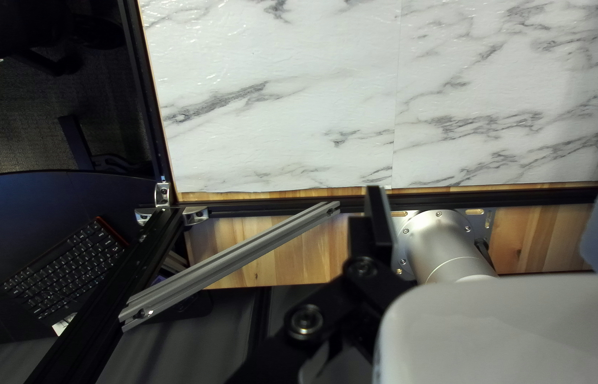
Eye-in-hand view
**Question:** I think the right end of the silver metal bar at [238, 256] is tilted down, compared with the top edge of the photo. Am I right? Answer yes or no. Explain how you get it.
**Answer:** Ends: right [339, 202]; left [117, 320]
Result: No

